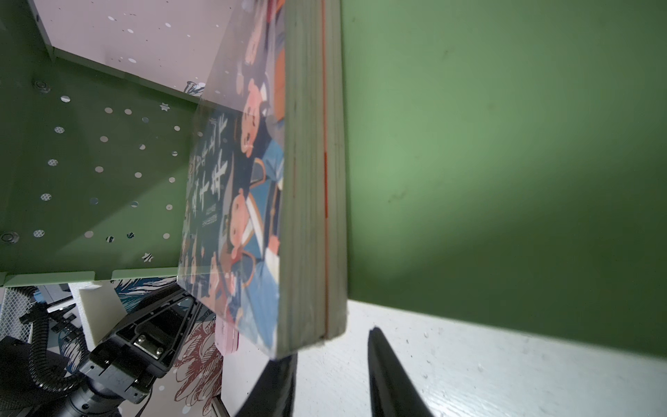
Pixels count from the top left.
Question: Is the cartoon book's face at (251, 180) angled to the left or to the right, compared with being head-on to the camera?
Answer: To the left

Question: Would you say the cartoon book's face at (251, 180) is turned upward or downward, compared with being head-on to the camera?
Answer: Upward

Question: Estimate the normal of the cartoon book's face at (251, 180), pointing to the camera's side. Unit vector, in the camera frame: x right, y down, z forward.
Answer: (-0.78, -0.09, -0.62)

